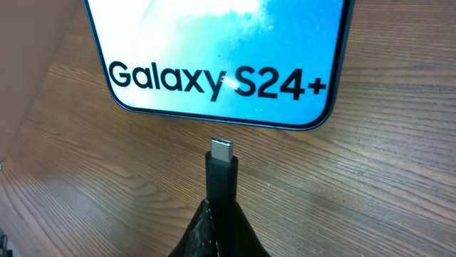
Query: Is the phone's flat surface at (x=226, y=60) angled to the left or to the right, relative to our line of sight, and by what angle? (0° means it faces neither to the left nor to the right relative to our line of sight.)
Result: to the left by 17°
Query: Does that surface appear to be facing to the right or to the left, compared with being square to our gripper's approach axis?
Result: to the left
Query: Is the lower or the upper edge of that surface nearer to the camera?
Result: the upper edge
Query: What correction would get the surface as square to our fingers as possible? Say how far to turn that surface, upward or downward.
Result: 0°
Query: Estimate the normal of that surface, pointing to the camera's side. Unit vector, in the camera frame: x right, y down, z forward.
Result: x=-0.28, y=0.40, z=-0.87
